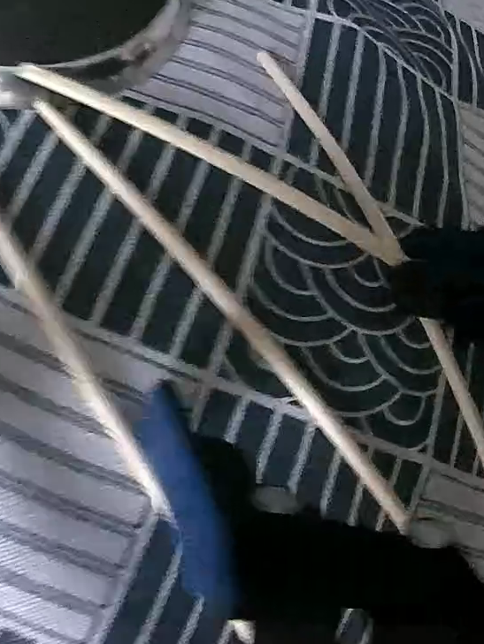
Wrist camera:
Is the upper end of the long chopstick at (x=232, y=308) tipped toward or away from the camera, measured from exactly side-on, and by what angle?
toward the camera by 3 deg
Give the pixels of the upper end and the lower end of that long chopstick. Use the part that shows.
(x=35, y=102) and (x=408, y=527)
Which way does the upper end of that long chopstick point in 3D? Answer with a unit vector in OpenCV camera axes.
[-0.67, -0.74, -0.07]
